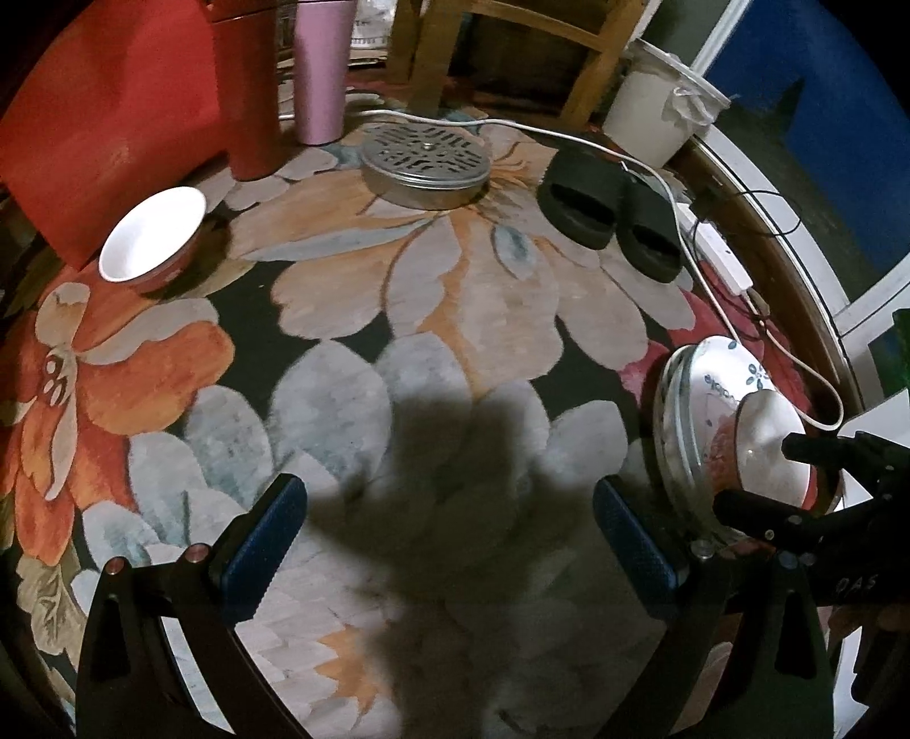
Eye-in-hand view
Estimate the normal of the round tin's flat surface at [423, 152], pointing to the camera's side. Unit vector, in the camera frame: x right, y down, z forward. [0.22, -0.44, -0.87]
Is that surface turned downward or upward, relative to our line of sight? Upward
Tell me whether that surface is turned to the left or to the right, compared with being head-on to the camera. To the right
